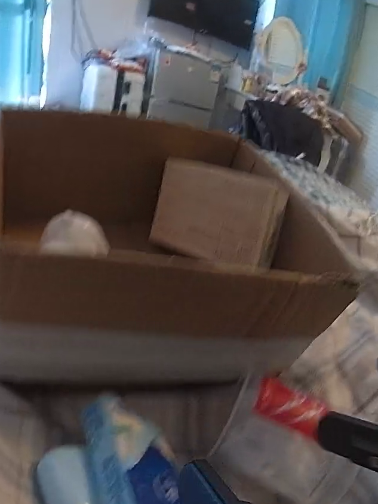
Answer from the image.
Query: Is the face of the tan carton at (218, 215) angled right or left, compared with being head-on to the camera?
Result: left
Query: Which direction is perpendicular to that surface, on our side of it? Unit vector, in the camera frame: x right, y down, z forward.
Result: [-0.56, -0.05, -0.82]
